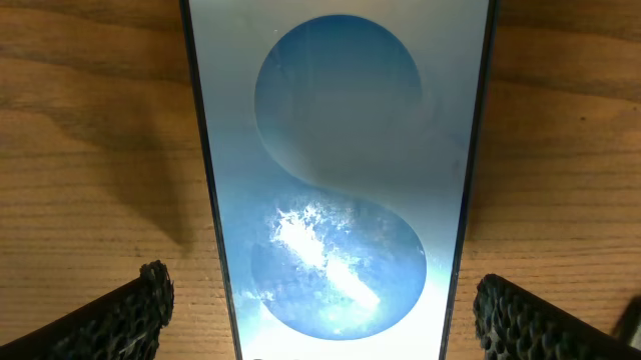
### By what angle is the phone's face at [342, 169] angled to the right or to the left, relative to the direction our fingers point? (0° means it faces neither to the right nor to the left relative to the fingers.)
0 degrees

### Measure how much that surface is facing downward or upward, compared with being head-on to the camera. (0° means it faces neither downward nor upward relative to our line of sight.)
Down by 17 degrees

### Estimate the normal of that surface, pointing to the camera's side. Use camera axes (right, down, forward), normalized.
(-0.01, 0.32, -0.95)

